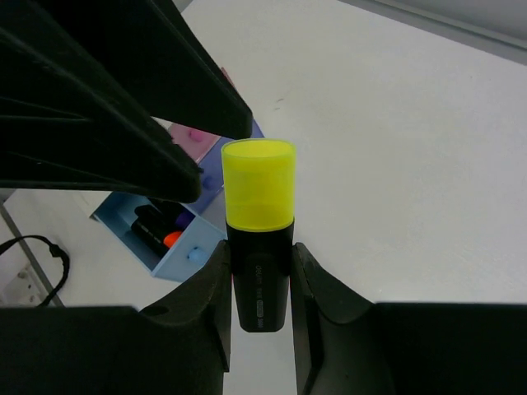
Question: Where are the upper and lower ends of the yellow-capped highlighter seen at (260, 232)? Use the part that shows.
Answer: (258, 138) and (262, 331)

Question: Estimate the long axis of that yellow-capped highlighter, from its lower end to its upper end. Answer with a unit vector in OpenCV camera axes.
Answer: x=-0.02, y=-0.88, z=-0.47

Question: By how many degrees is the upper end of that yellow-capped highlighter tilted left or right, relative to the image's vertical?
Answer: 1 degree left

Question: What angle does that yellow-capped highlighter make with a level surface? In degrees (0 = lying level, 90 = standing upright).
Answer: 47 degrees

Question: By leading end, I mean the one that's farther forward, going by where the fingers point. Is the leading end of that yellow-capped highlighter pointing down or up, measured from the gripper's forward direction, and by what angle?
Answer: 70 degrees up

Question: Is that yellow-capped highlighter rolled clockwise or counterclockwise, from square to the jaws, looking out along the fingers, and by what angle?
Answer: 0 degrees

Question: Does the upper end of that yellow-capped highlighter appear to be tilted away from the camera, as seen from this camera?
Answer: no

